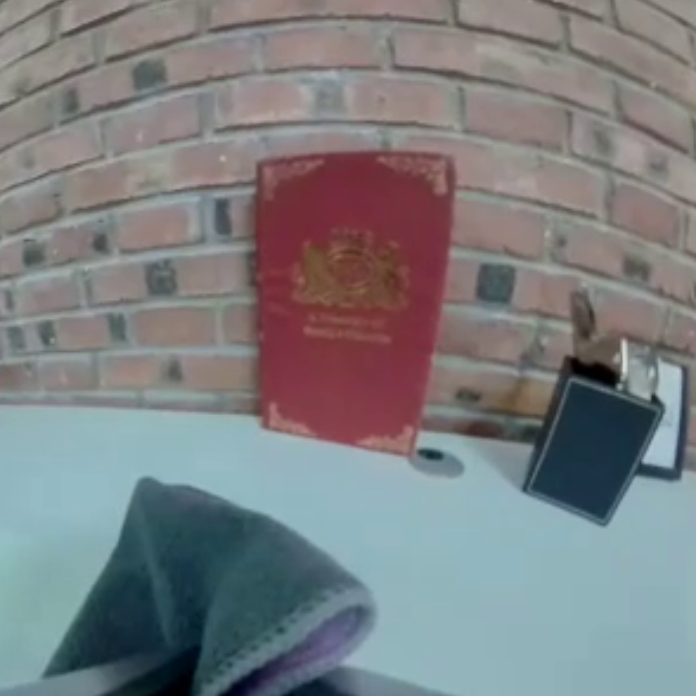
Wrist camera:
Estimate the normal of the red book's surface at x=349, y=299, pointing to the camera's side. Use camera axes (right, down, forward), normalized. [-0.19, 0.21, -0.96]
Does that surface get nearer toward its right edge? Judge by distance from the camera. yes
